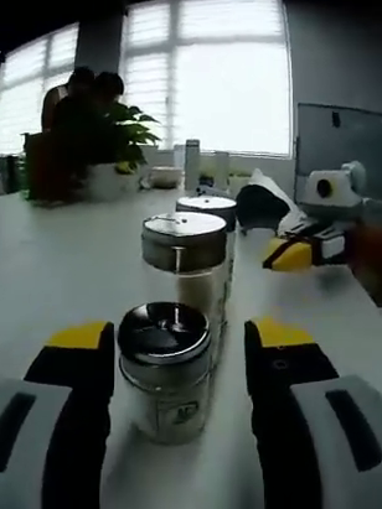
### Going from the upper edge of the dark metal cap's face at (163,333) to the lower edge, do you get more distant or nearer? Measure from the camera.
Nearer

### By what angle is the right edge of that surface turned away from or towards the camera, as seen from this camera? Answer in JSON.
{"direction": "away", "degrees": 4}

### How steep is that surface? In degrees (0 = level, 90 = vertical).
5°

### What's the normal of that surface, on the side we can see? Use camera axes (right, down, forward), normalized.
(0.09, -0.90, -0.42)

